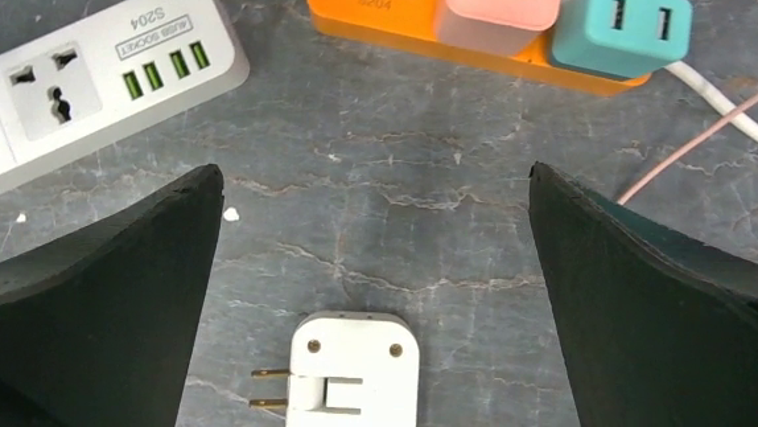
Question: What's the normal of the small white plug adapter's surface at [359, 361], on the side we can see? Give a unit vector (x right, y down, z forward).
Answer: x=0.01, y=0.05, z=-1.00

